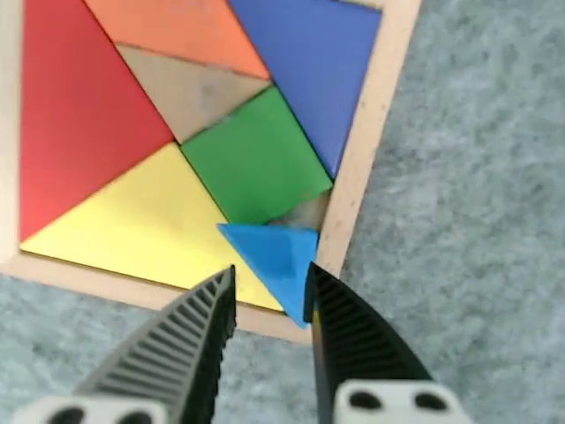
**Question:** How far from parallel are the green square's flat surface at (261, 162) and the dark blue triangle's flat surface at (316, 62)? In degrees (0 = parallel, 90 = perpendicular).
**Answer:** 1°

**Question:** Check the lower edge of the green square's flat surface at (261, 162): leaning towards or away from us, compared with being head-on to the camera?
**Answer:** away

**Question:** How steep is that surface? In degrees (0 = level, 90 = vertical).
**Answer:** 3°

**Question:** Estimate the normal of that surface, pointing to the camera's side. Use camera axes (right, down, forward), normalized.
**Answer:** (0.00, 0.35, -0.94)

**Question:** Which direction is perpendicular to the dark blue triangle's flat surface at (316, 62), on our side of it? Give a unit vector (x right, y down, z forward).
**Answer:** (0.02, 0.37, -0.93)

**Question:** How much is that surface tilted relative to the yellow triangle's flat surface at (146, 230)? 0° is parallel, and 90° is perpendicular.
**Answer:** 4°

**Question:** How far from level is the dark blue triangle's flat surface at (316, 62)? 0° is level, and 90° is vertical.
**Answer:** 4°

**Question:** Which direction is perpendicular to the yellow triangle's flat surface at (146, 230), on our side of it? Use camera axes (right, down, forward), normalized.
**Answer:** (-0.04, 0.33, -0.94)

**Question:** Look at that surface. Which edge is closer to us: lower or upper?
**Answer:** upper

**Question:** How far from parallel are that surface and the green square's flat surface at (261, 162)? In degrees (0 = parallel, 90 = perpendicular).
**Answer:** 3°

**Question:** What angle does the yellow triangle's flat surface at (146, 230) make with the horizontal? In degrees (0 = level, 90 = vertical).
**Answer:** 0°

